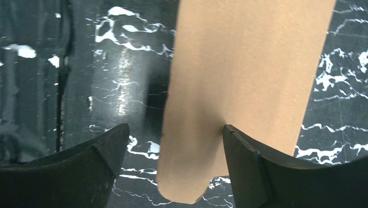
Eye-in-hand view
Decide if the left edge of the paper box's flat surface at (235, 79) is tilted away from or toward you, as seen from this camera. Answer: Toward
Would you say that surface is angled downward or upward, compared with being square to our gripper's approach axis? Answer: Up
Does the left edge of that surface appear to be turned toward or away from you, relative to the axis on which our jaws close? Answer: Toward
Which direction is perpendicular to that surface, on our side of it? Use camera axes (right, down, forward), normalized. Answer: (0.28, 0.22, -0.93)
